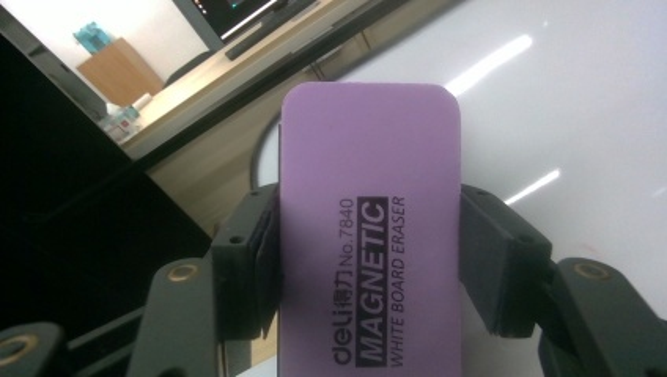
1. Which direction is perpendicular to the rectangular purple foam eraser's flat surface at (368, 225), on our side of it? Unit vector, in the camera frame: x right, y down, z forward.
x=-0.01, y=0.05, z=-1.00
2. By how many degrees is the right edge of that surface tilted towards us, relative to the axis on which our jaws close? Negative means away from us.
1
